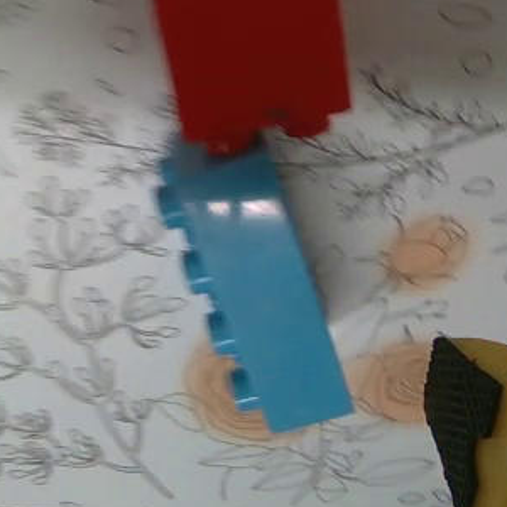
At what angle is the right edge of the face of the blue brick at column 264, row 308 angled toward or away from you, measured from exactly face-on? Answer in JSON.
{"direction": "away", "degrees": 6}
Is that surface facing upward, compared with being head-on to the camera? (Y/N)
N
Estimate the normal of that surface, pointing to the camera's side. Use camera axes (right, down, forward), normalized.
x=0.08, y=0.49, z=-0.87
